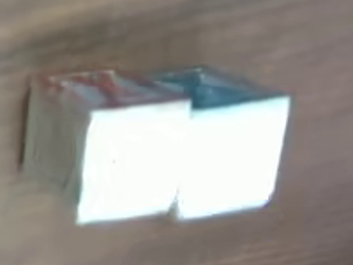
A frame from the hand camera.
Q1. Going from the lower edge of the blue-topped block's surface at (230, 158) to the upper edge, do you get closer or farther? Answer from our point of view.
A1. Closer

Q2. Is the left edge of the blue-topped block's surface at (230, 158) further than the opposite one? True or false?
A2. False

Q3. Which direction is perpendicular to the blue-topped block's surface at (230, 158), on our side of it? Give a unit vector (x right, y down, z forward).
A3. [0.63, 0.36, -0.69]

